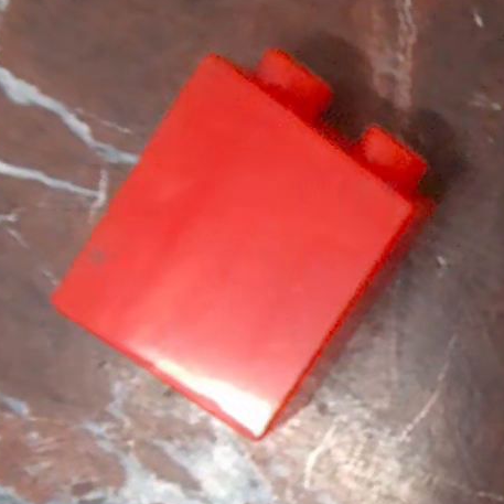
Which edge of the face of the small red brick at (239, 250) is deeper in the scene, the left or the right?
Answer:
the left edge
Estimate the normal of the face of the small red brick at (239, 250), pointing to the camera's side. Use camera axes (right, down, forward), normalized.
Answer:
(-0.40, 0.08, -0.91)
